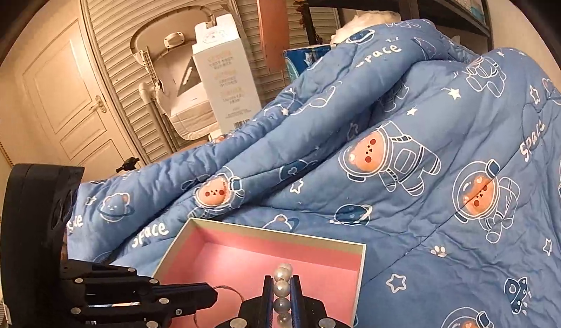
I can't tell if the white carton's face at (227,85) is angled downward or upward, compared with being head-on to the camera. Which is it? down
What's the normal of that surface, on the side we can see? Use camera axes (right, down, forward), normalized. [0.09, 0.51, -0.86]
